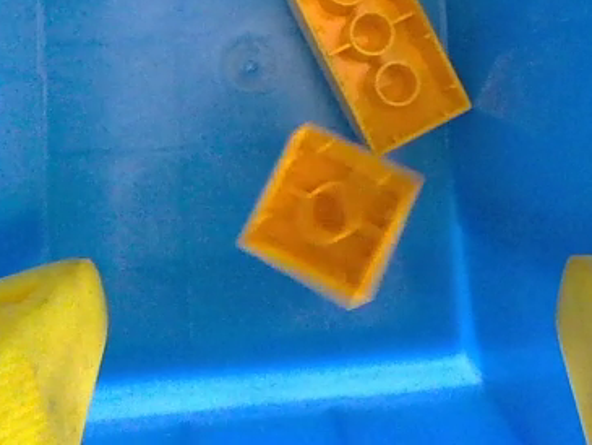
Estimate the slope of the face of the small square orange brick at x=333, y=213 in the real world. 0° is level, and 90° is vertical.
14 deg
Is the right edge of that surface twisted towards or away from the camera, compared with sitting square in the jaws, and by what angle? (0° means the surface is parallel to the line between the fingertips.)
away by 1 deg
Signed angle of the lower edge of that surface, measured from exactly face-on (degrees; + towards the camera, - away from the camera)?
4
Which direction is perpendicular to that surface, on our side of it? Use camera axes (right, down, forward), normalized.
(-0.03, -0.05, -1.00)
